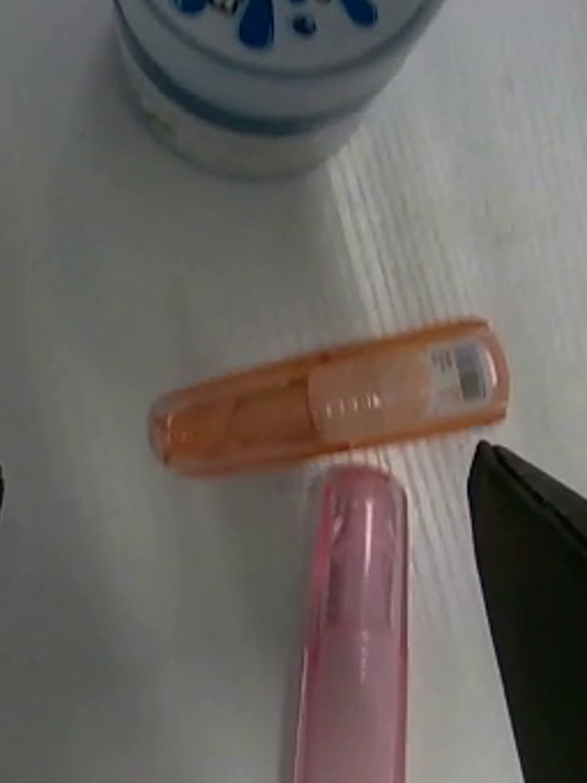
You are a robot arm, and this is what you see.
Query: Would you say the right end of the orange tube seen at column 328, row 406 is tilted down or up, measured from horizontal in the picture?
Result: Up.
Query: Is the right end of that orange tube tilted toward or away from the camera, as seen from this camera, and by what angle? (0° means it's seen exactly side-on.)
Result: 6 deg away from the camera.
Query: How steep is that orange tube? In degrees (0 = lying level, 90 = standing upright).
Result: 3 deg.
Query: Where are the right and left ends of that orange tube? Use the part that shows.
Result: column 508, row 367 and column 151, row 445
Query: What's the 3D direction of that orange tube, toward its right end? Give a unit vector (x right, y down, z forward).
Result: x=0.97, y=-0.21, z=0.07
